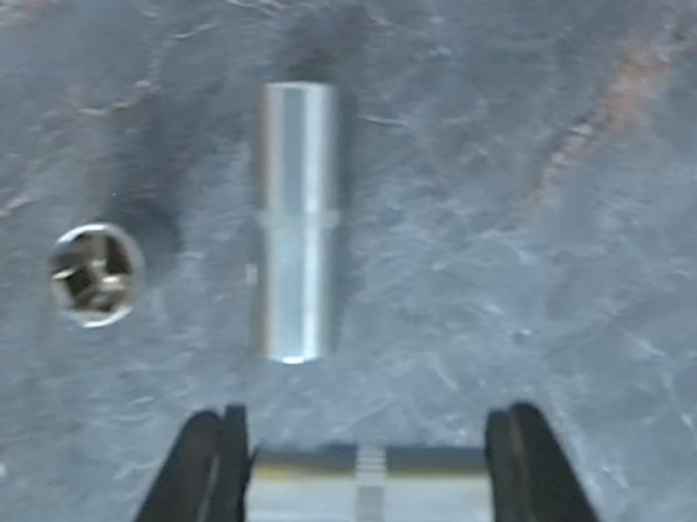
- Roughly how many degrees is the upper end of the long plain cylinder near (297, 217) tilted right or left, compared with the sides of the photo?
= 0°
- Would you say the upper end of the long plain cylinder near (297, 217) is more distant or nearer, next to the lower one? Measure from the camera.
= nearer
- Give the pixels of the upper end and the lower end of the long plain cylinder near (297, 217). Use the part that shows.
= (297, 82) and (297, 363)
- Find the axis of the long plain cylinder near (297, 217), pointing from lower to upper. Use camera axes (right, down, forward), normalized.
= x=-0.01, y=-0.98, z=-0.21
